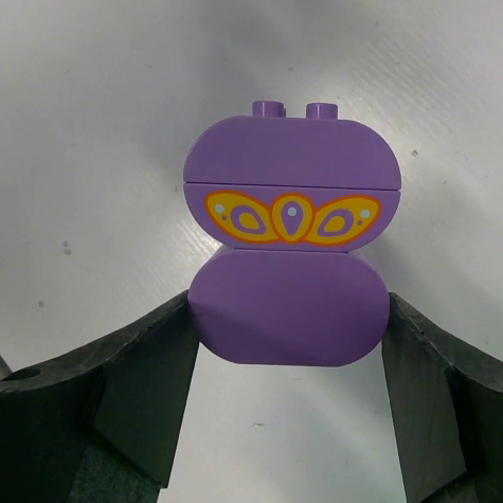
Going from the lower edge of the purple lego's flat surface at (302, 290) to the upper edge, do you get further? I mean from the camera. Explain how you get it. Normal (right, down, forward): [-0.14, 0.25, -0.96]
Result: no
